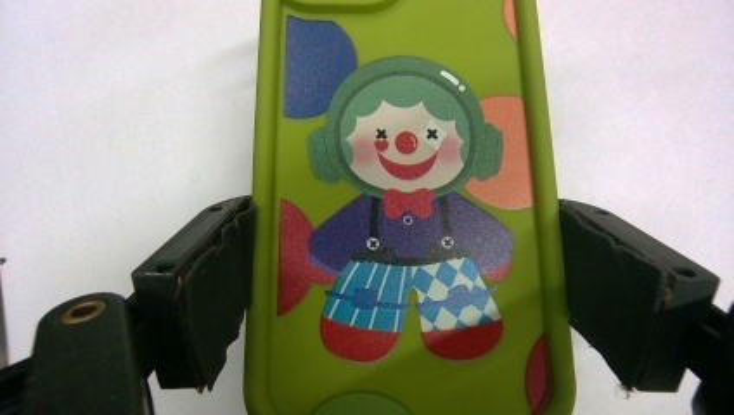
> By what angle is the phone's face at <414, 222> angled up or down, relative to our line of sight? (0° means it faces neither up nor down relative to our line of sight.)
Up by 8°.
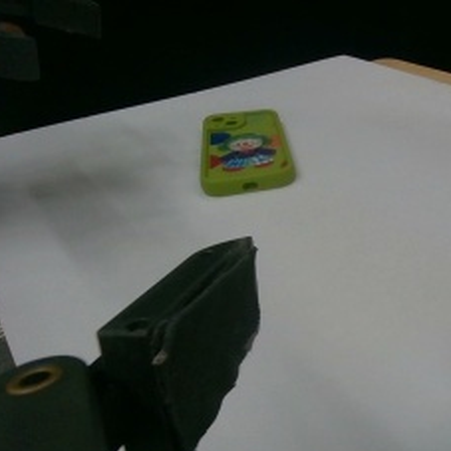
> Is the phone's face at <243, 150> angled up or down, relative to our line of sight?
Up.
